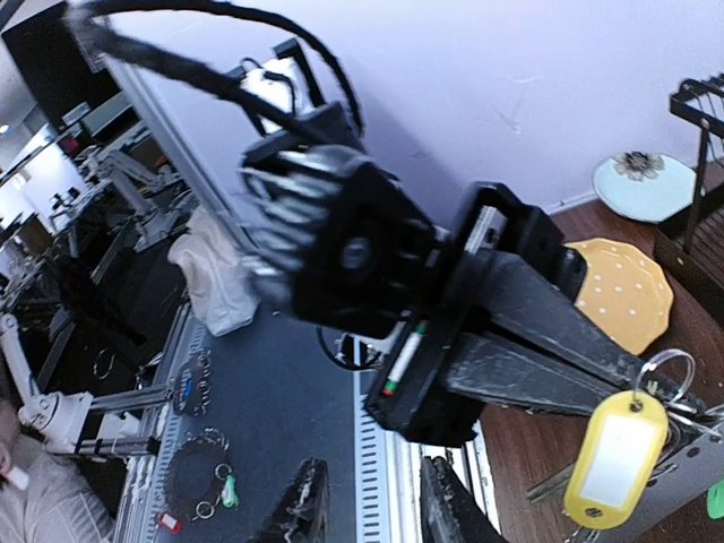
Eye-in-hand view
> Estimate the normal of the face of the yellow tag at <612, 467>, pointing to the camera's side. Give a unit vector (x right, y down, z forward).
(-0.66, 0.11, -0.75)
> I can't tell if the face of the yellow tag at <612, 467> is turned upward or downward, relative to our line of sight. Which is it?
down
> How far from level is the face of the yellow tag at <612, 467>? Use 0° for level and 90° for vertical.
48 degrees
